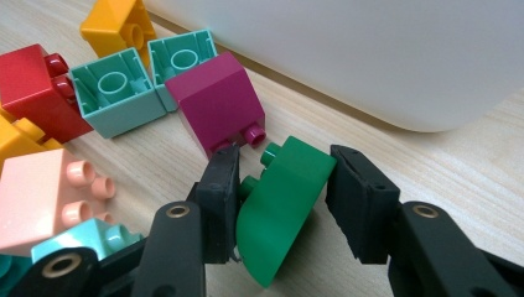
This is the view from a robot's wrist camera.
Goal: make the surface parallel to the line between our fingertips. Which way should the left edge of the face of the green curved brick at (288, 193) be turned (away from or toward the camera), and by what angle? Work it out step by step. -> Normal (right, down, forward): x=0.04, y=-0.50, z=-0.86
Line between the fingertips: x=1.00, y=0.01, z=0.01
Result: Turn it 2 degrees away from the camera
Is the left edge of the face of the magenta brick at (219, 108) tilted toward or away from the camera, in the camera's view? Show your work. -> Normal (right, down, forward): x=0.41, y=0.31, z=-0.86
Result: Toward the camera
